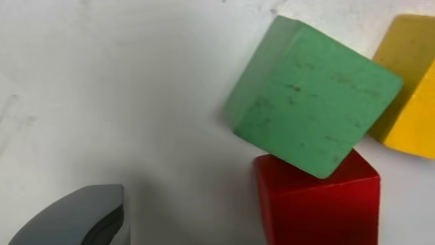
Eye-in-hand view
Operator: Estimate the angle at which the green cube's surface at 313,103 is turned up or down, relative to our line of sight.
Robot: 15 deg down
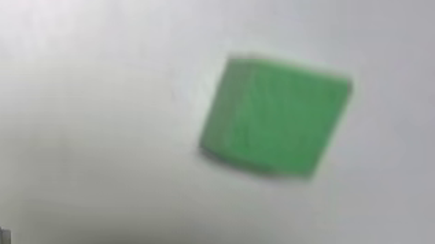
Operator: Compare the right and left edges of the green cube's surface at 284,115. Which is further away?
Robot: Right
